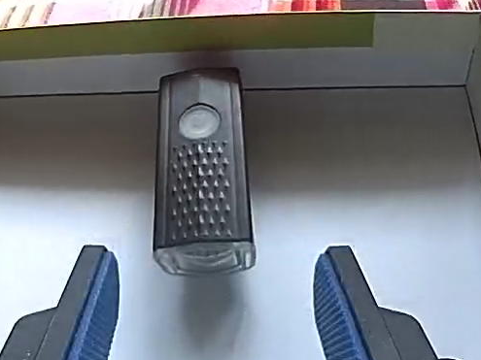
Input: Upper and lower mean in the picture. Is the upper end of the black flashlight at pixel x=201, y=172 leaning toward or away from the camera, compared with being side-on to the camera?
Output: Away
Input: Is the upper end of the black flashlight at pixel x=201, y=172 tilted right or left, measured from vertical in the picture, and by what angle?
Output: 2° left
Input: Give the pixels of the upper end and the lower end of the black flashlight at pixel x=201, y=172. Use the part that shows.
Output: x=198, y=69 and x=204, y=274
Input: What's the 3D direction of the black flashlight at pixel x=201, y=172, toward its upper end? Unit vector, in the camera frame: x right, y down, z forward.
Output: [-0.06, -0.83, 0.56]
